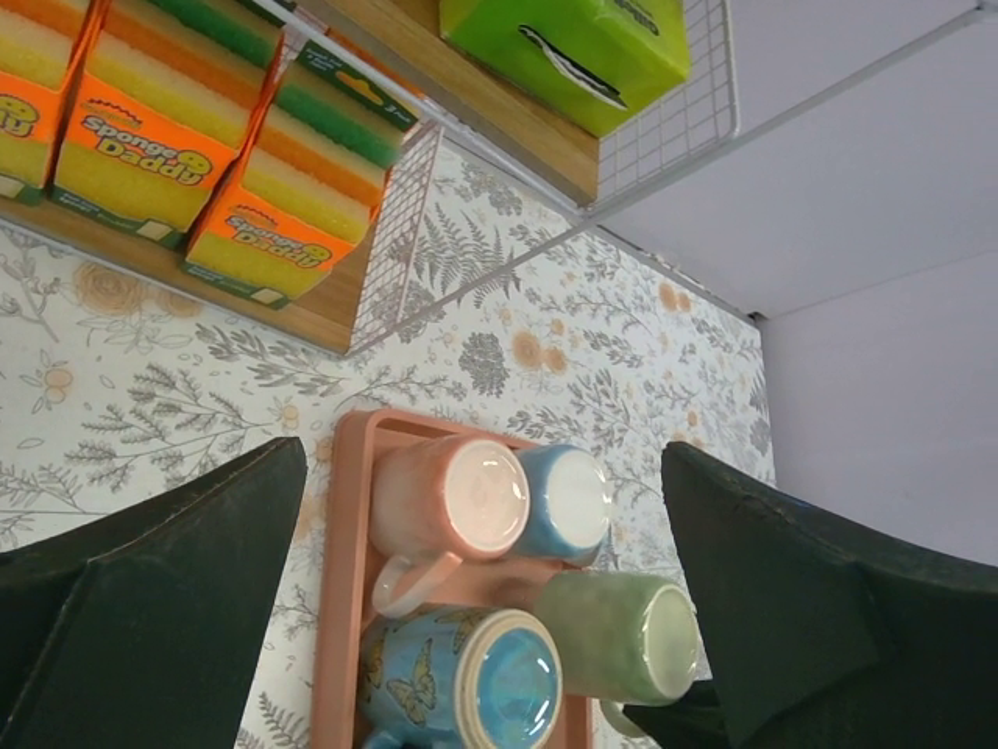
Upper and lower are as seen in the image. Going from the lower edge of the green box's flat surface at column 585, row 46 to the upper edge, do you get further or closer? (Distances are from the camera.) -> closer
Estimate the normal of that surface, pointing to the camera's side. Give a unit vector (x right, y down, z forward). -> [0.01, 0.94, -0.35]
